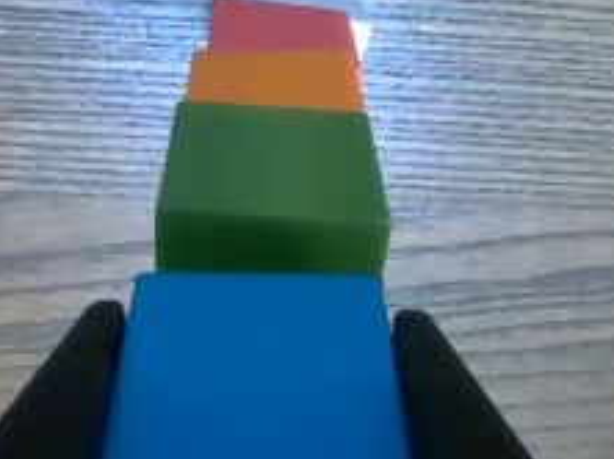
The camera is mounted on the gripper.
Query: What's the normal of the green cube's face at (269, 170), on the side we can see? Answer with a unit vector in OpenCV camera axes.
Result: [0.08, -0.76, -0.65]
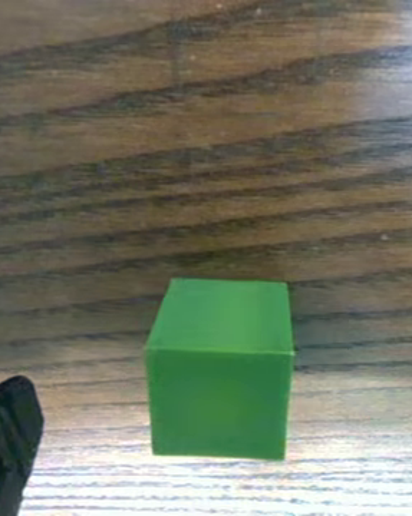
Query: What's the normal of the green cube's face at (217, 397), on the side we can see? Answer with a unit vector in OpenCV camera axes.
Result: [-0.11, 0.37, -0.92]
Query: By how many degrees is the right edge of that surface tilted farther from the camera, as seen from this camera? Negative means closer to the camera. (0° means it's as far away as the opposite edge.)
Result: -6
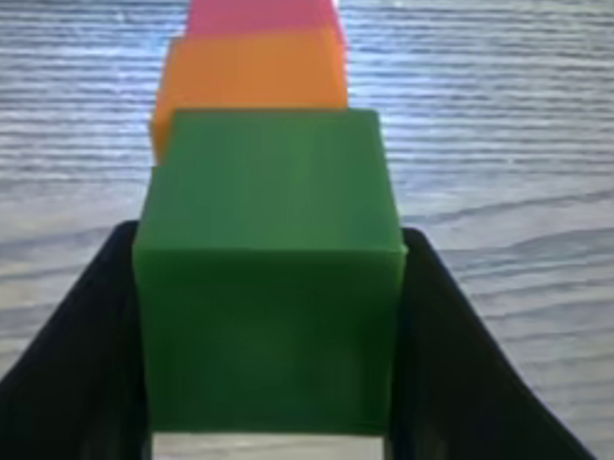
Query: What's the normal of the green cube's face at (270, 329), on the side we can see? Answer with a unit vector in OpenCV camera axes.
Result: [0.04, 0.48, -0.88]
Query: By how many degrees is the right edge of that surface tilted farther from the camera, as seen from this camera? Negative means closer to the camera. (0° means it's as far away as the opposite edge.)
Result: 0
